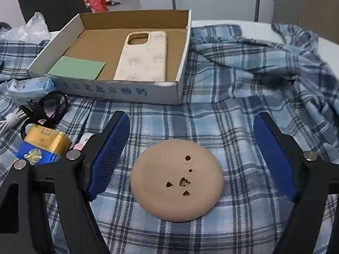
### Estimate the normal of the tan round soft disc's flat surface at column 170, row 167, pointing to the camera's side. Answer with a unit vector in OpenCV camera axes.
(-0.12, -0.58, -0.81)

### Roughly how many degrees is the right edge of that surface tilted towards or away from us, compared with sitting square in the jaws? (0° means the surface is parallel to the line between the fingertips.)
towards by 3°

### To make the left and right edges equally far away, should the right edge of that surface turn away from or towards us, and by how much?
turn it away from us by 8°

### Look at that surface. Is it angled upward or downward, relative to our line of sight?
up

